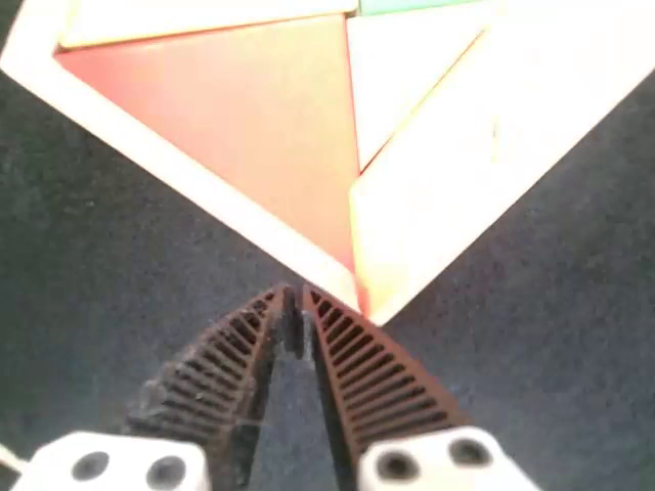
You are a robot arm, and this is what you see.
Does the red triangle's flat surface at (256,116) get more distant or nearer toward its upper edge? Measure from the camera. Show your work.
Normal (right, down, forward): (-0.04, 0.46, -0.89)
Result: Nearer.
